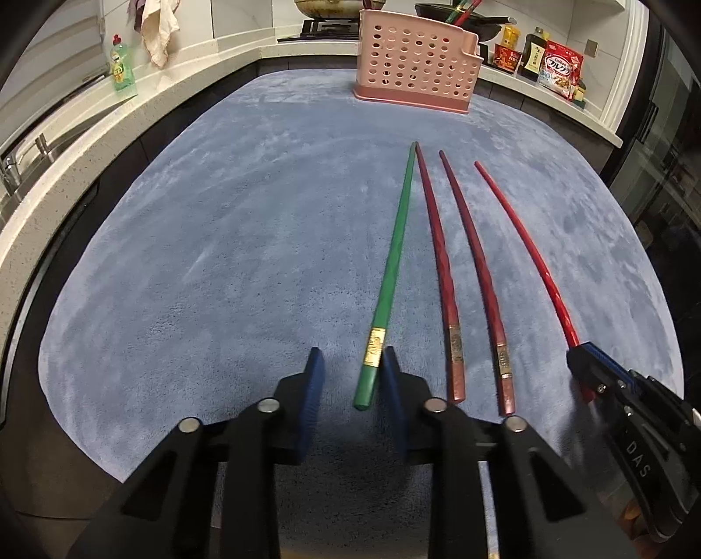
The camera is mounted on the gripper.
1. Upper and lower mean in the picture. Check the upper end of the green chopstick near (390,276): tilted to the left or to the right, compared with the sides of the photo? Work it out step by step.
Ends: upper (413,142); lower (359,410)
Result: Right
